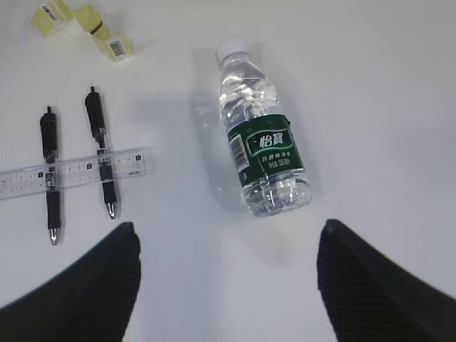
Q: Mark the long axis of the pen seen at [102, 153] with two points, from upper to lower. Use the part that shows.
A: [91, 86] and [113, 219]
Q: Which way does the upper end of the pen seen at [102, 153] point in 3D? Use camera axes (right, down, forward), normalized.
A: (-0.25, -0.94, 0.24)
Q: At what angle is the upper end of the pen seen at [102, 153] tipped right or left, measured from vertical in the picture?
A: 9° left.
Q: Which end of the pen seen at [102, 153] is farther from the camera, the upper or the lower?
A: Upper.
